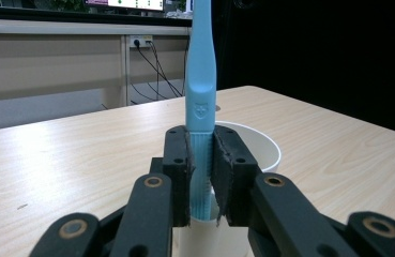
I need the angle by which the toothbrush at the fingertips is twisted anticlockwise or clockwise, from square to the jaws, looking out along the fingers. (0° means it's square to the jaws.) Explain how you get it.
Ends: upper (201, 0); lower (201, 220)
Axis, lower to upper (right, down, forward): x=0.00, y=-0.98, z=-0.22
Fingers: x=-0.07, y=-0.30, z=0.95
Result: 1 degree anticlockwise
